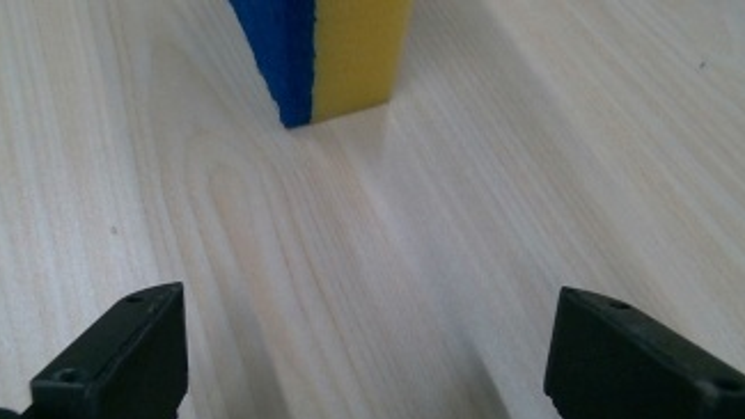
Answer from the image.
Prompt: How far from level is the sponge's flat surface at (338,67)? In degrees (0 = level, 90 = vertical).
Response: 89°

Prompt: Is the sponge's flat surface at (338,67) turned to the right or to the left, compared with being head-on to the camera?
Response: to the right

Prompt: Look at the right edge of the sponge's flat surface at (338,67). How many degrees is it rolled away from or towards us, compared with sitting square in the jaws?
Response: away from us by 20°

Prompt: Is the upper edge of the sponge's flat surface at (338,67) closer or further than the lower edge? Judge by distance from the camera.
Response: closer

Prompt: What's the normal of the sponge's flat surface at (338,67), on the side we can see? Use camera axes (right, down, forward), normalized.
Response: x=0.38, y=0.83, z=-0.42

